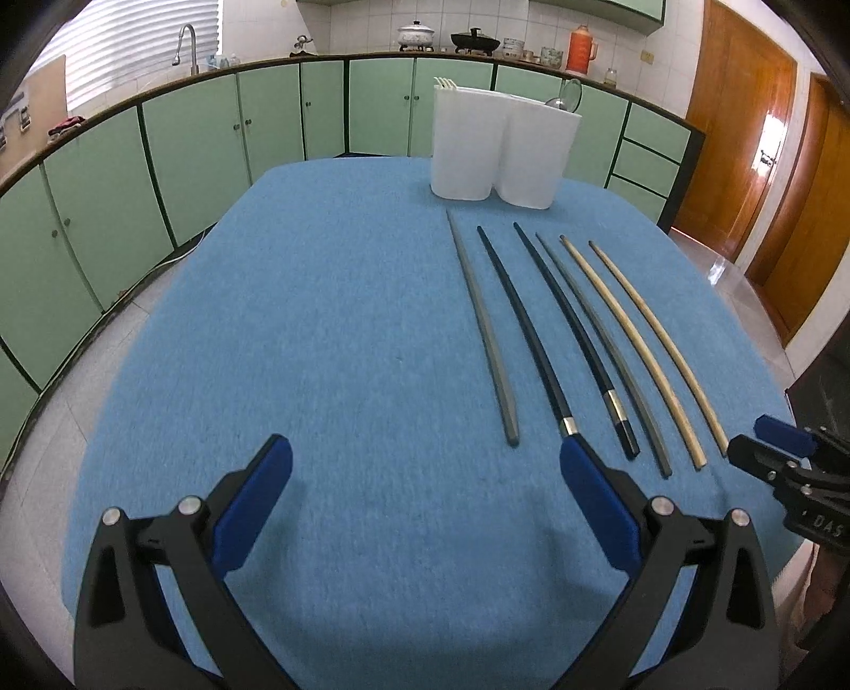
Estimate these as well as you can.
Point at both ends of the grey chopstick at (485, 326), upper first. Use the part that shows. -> (446, 209) and (517, 445)
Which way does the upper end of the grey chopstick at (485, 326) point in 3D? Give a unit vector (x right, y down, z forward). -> (-0.09, -0.74, 0.66)
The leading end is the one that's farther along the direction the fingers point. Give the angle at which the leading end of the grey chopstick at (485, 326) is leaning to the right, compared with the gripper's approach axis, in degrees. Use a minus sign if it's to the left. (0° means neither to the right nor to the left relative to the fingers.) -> -6
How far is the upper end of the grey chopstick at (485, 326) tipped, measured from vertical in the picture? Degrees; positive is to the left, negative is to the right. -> 17
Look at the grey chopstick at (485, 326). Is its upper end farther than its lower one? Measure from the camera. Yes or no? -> yes
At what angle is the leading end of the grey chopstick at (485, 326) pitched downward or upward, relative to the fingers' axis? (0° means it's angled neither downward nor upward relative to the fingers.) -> upward by 34°
